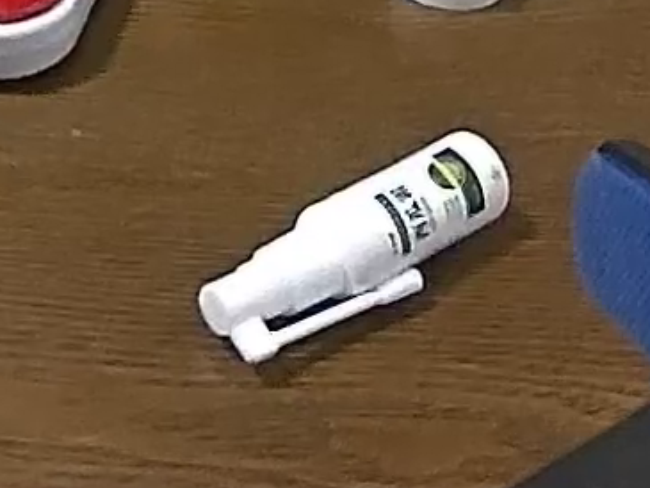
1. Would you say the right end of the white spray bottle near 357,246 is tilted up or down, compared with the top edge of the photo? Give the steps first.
Ends: right 500,153; left 211,335
Result: up
